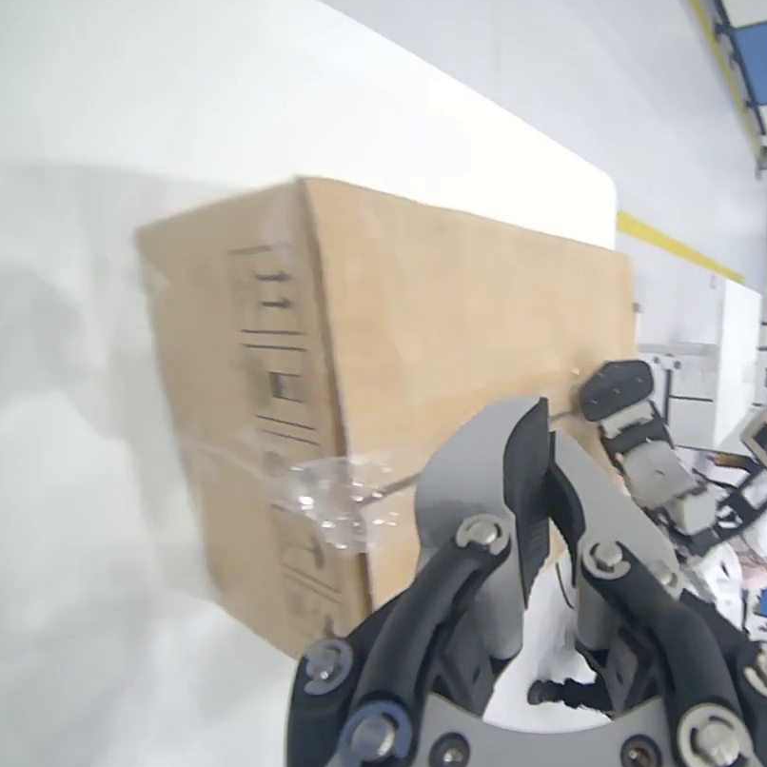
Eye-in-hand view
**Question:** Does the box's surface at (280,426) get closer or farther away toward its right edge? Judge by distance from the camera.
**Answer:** closer

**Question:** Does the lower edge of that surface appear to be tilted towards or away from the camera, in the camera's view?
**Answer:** away from the camera

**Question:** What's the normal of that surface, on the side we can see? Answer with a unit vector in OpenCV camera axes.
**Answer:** [-0.76, 0.16, -0.63]

